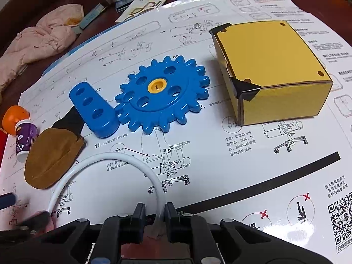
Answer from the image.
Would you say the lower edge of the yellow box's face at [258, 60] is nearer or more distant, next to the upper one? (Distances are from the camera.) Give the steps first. Normal (right, down, forward): (-0.34, -0.45, -0.82)
Result: nearer
